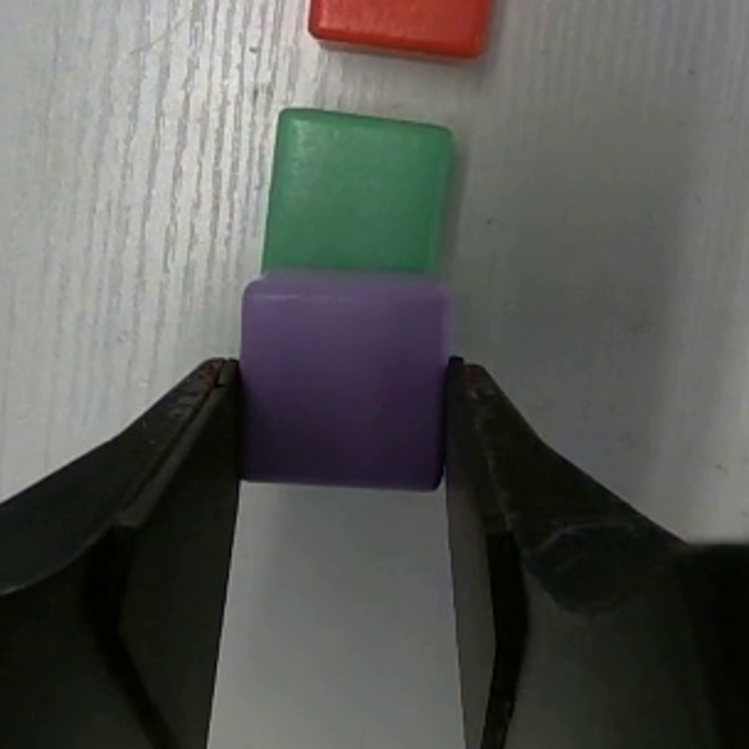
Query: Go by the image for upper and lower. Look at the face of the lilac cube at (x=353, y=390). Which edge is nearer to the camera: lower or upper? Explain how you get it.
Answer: Normal (right, down, forward): [-0.03, 0.19, -0.98]
Result: Upper.
